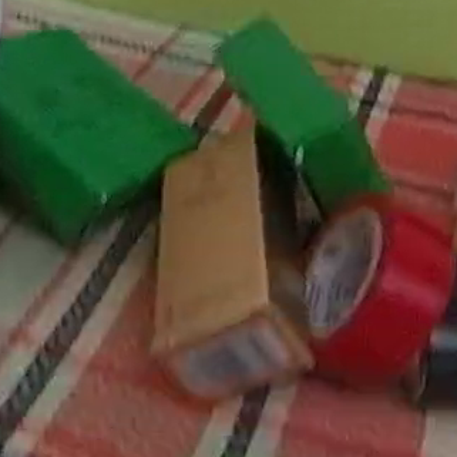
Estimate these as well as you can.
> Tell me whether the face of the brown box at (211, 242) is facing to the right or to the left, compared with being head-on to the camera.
to the left
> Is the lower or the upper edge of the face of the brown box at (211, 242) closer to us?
the lower edge
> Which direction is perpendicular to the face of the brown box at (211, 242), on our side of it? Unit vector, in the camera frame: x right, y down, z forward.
[-0.48, -0.70, -0.53]
